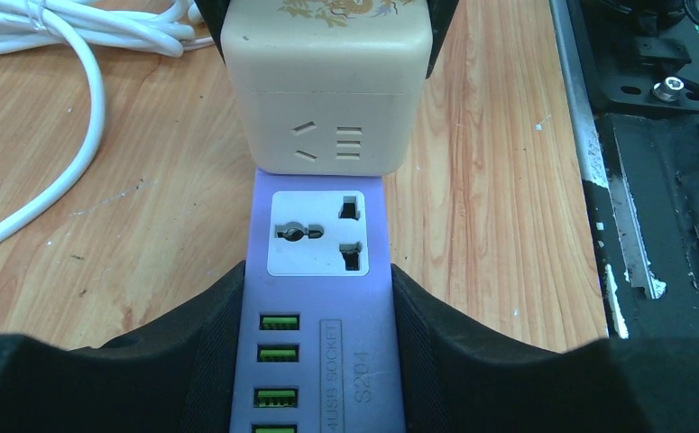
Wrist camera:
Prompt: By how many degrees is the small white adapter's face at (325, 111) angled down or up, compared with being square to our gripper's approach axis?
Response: 10 deg down

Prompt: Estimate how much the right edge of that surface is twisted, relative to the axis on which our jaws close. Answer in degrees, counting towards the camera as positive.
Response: 1

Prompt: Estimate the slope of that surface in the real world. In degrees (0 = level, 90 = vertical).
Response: 87 deg

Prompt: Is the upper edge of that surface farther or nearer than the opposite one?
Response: nearer

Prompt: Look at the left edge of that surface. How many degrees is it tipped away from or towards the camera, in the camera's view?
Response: 3 deg away

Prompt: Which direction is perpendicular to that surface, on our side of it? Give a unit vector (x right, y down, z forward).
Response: x=-0.01, y=0.86, z=-0.51

